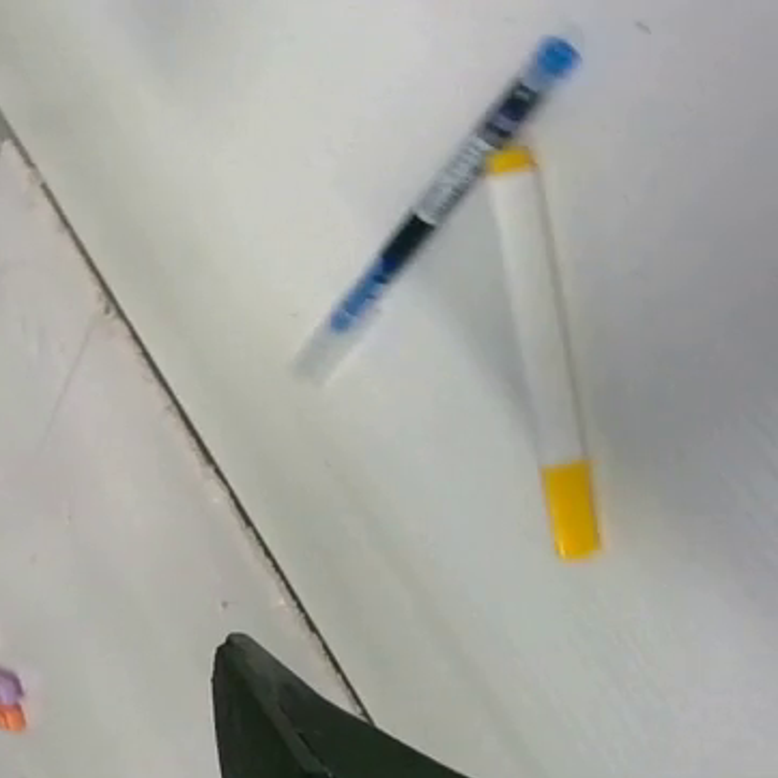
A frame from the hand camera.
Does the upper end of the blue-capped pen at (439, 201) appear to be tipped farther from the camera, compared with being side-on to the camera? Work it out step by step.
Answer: Ends: upper (565, 40); lower (334, 335)
Axis, lower to upper (right, down, forward): [0.54, -0.60, -0.60]
Result: nope
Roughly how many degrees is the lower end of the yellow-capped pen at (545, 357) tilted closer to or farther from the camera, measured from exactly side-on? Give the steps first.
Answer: Ends: lower (580, 557); upper (507, 148)
Axis, upper to lower (right, down, forward): [0.21, 0.98, 0.05]
Result: farther from the camera by 3 degrees
